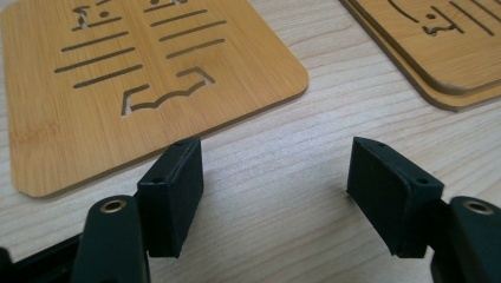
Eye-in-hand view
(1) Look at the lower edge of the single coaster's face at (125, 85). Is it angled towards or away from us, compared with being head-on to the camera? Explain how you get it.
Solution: Normal (right, down, forward): [0.03, -0.50, -0.87]
Result: Towards us
